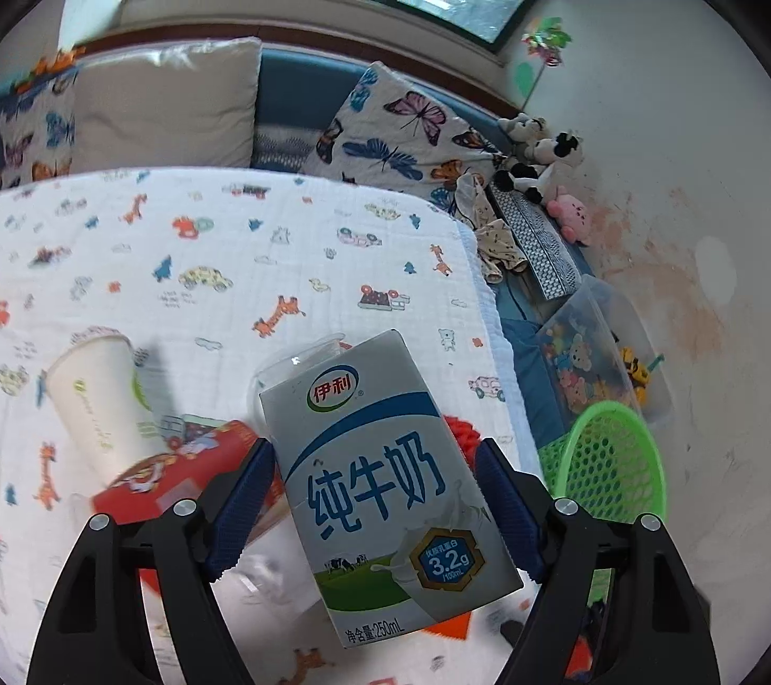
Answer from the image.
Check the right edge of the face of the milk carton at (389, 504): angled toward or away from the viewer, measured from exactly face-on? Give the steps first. Normal (right, down, forward): (-0.20, -0.50, -0.84)
Result: Toward.
